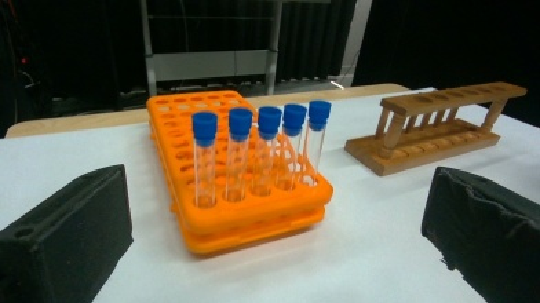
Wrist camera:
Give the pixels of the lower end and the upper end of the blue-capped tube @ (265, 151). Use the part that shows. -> (260, 195) and (269, 107)
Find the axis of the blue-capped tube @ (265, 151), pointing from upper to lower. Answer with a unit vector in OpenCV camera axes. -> x=-0.09, y=0.81, z=0.58
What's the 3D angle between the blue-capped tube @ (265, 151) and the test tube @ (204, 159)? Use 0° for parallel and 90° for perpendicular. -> 6 degrees.
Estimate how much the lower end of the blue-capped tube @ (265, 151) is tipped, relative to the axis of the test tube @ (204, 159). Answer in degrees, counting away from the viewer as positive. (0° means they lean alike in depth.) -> 5
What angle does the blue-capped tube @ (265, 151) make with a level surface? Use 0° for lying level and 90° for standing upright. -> 83 degrees.
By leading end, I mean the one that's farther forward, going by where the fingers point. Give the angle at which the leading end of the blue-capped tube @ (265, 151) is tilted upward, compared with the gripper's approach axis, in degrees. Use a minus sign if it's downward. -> -70
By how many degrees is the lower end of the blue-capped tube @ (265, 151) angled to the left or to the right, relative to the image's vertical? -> Left by 6 degrees.
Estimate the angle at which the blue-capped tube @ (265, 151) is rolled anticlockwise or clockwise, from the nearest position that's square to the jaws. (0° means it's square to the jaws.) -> Clockwise by 3 degrees.
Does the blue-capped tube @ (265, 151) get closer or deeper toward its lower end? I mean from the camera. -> Deeper.
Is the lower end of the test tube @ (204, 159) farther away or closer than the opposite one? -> Farther away.
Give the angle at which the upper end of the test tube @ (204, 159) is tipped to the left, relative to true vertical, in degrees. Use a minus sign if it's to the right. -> 0
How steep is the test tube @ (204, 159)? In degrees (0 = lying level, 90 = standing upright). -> 89 degrees.
